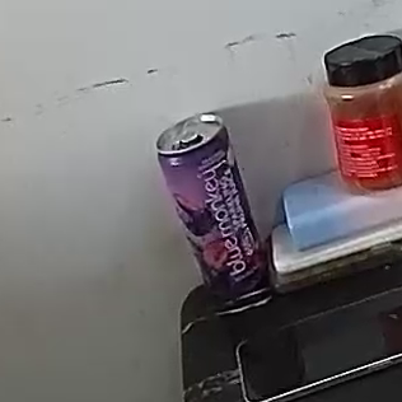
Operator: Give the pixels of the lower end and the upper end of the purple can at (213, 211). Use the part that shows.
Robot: (249, 302) and (180, 120)
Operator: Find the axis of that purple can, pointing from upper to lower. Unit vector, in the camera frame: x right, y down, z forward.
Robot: [0.34, 0.82, 0.46]
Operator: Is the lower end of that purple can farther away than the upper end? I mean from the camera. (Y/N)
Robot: Y
